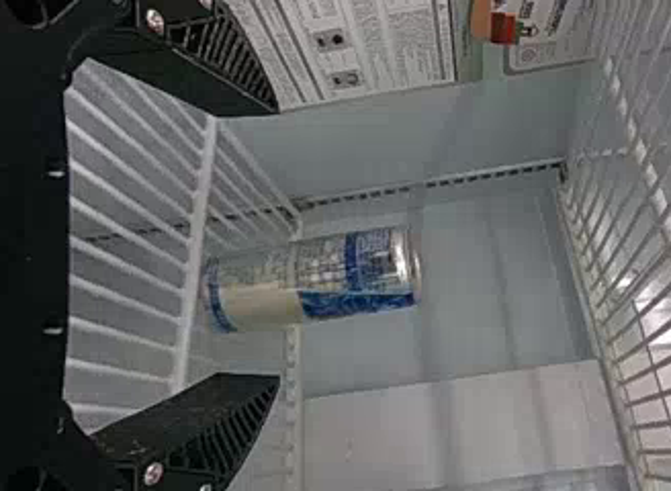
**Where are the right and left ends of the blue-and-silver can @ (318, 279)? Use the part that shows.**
(419, 262) and (205, 298)

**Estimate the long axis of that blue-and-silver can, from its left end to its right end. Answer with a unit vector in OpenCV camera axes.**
(0.95, -0.16, -0.27)

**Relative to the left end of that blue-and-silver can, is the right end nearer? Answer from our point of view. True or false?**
true

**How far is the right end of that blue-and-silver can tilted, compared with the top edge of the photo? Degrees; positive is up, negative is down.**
9

